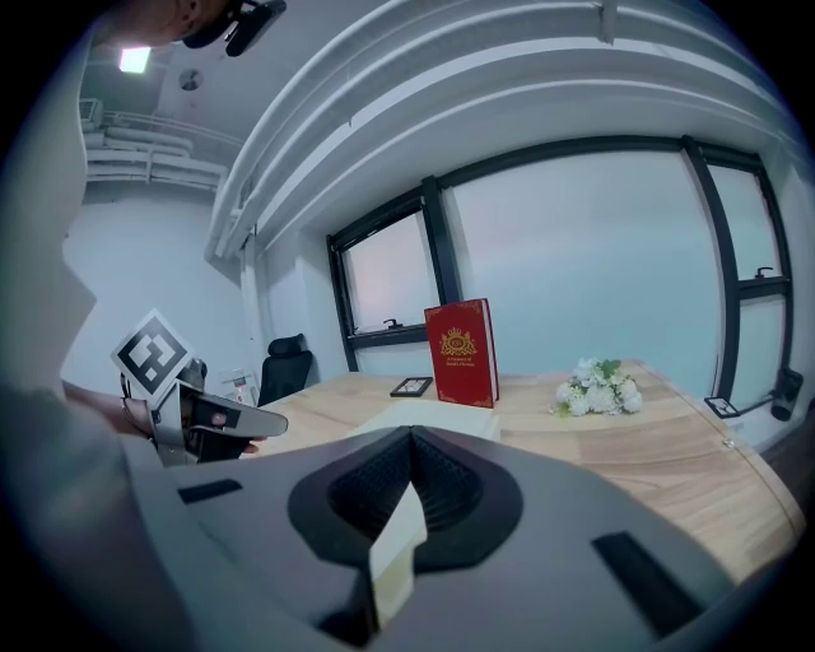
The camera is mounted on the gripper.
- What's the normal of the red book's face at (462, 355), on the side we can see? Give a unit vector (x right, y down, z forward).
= x=-0.70, y=0.14, z=-0.70
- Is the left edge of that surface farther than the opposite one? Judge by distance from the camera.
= Yes.
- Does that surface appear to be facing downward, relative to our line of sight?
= Yes.
